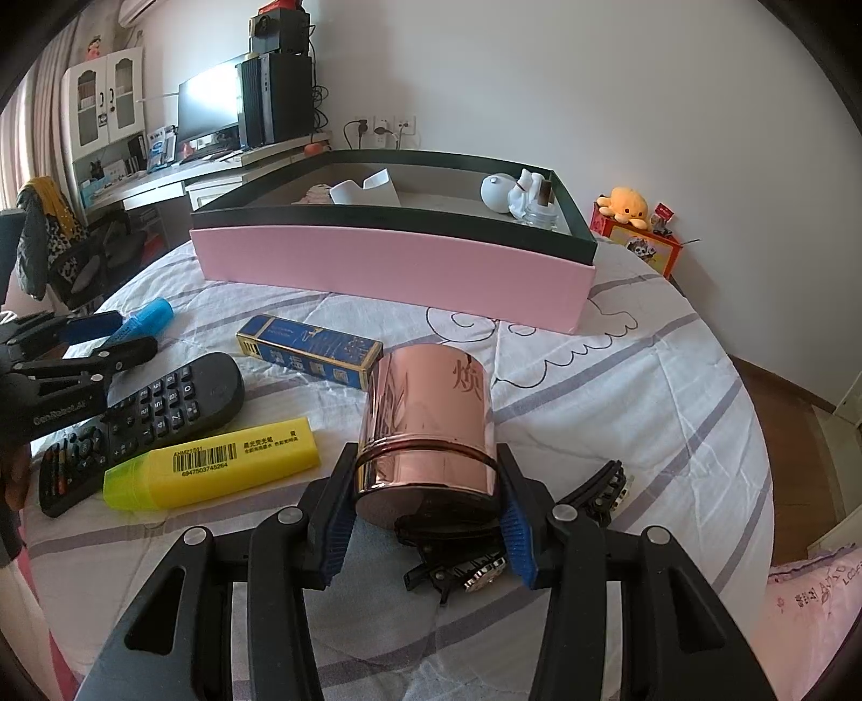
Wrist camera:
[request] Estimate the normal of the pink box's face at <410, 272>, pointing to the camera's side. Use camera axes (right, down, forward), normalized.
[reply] [-0.22, 0.62, -0.75]
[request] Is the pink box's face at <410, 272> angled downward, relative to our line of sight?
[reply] Yes.
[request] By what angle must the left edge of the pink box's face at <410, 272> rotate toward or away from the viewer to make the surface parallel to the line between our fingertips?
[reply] Turn it 14 degrees toward the viewer.
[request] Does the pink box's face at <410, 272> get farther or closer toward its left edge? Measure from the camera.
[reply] Farther.
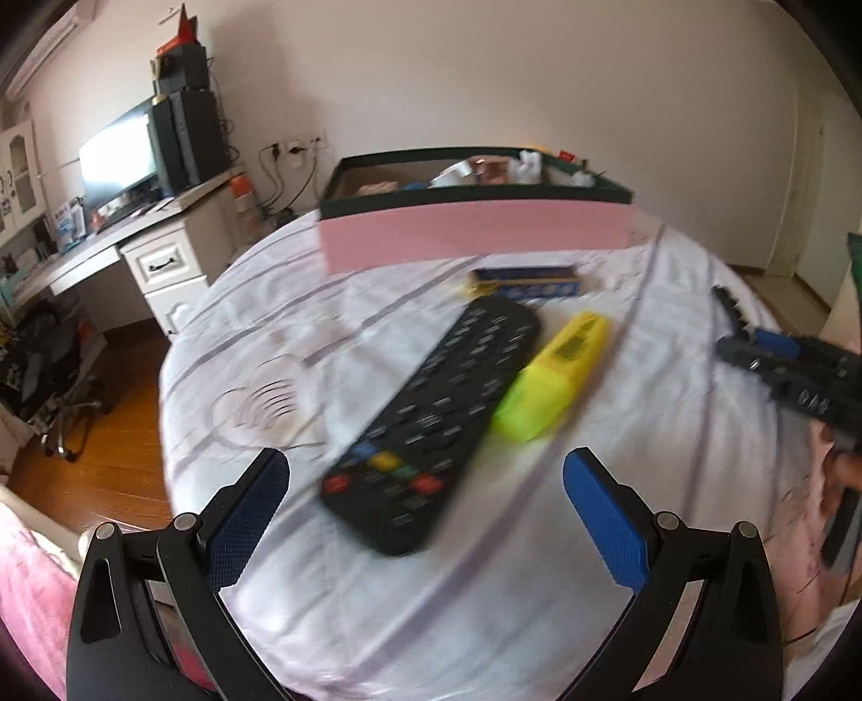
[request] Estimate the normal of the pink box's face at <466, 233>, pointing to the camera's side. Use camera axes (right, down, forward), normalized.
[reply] [0.16, 0.63, -0.76]
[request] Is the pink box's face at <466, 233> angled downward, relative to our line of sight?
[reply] Yes.
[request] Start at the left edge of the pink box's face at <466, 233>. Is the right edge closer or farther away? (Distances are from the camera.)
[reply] Farther away.
